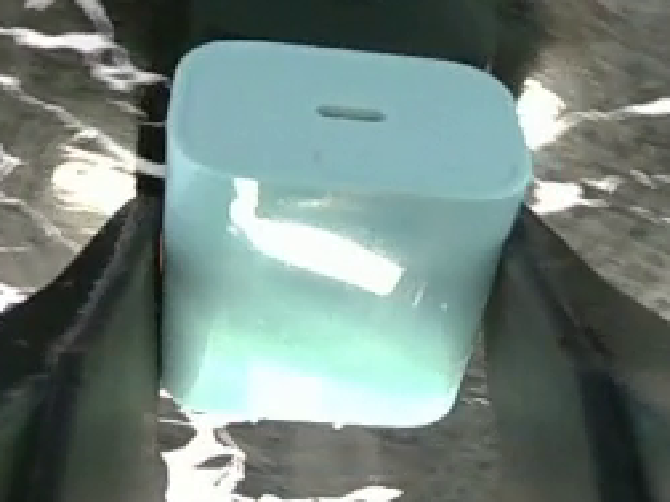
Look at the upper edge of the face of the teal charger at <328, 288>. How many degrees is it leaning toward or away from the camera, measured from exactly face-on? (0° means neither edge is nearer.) toward by 45 degrees
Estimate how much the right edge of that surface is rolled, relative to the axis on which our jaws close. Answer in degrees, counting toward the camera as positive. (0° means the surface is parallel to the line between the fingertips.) -1
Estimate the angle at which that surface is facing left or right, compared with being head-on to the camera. right by 1 degree
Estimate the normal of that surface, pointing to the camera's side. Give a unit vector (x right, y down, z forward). [0.02, 0.68, -0.73]
